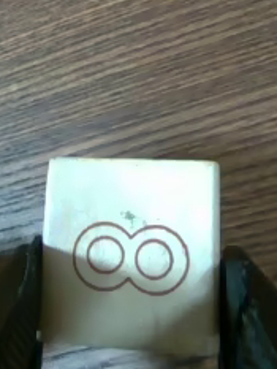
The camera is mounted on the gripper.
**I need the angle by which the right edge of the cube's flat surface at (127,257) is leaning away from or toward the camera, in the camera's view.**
5 deg toward

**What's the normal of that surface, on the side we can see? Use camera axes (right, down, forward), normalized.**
[-0.06, -0.02, -1.00]

